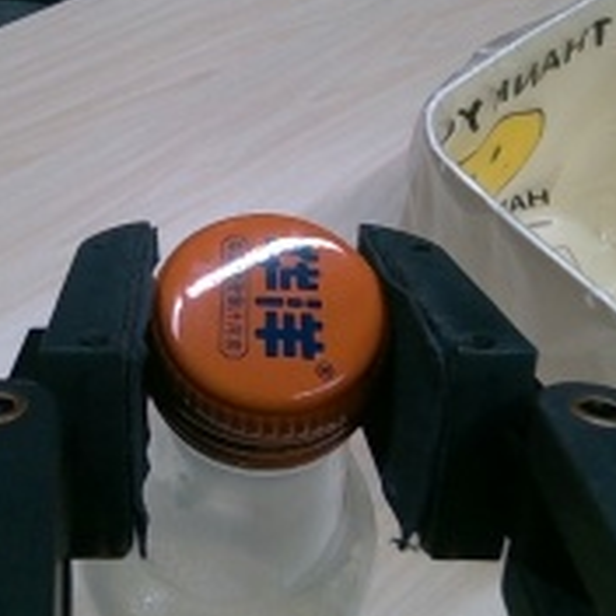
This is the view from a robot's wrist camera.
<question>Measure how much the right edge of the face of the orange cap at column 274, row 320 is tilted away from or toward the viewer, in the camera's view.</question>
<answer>6° away</answer>
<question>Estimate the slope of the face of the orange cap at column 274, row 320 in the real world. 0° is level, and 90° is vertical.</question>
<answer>4°</answer>
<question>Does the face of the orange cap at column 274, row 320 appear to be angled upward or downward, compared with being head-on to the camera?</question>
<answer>up</answer>
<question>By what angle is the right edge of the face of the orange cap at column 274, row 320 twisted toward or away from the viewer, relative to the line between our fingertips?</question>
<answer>0°</answer>
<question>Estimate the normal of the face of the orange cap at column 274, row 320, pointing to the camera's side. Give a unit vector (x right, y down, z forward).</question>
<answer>(0.12, -0.55, -0.82)</answer>
